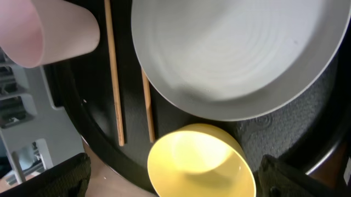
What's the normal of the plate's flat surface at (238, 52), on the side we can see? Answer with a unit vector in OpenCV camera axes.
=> x=-0.38, y=0.29, z=-0.88
